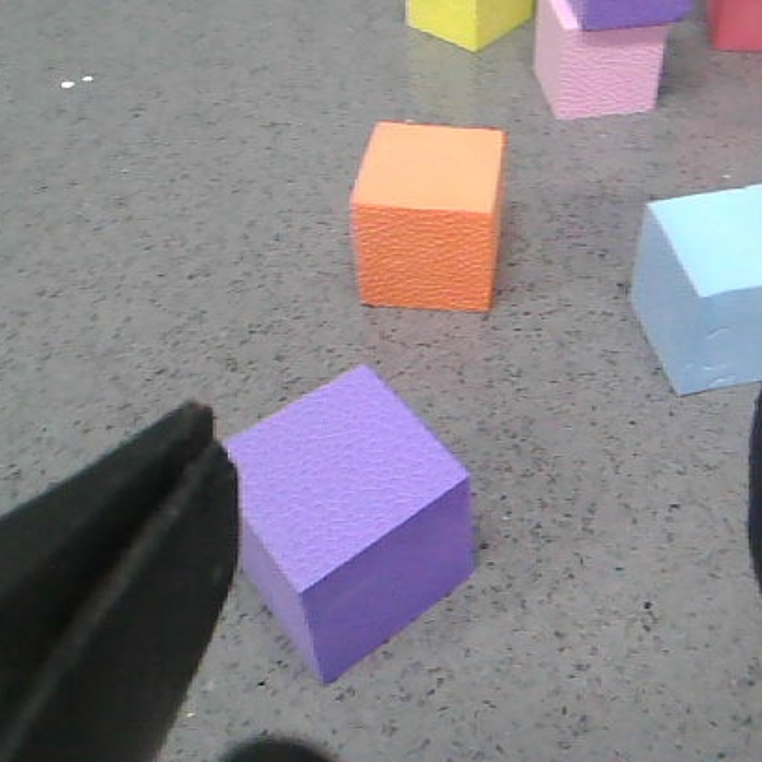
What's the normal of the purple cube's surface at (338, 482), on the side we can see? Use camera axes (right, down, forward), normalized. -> (-0.09, -0.65, -0.76)
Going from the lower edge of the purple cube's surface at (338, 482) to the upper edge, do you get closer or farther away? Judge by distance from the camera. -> Farther away.
